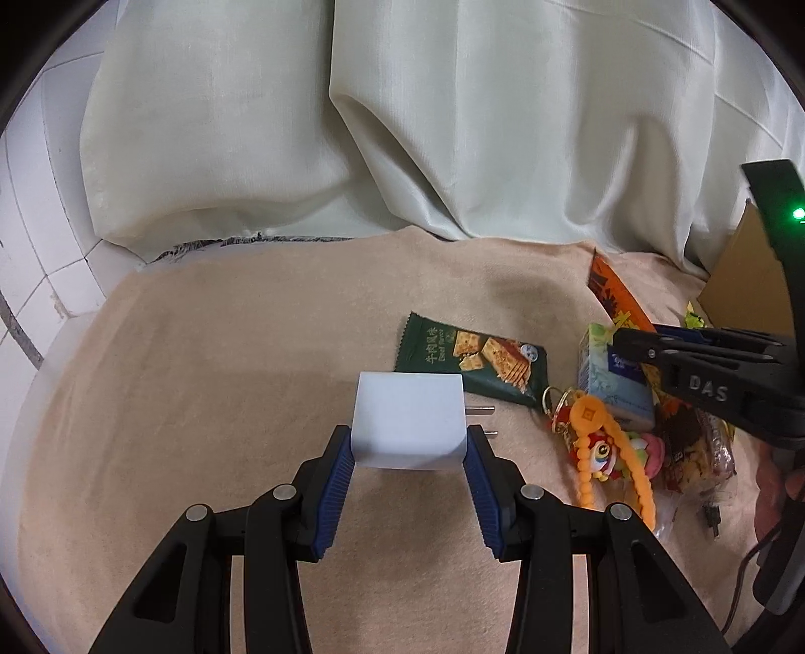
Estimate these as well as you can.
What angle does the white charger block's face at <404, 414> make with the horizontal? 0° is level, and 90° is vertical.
4°

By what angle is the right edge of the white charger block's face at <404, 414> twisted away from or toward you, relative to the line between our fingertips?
toward by 1°

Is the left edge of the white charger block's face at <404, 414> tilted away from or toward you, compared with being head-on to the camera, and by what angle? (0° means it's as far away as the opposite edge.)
away by 1°

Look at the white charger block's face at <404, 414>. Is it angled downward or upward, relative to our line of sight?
up

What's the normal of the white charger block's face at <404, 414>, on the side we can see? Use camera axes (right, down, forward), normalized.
[-0.02, -0.66, -0.75]

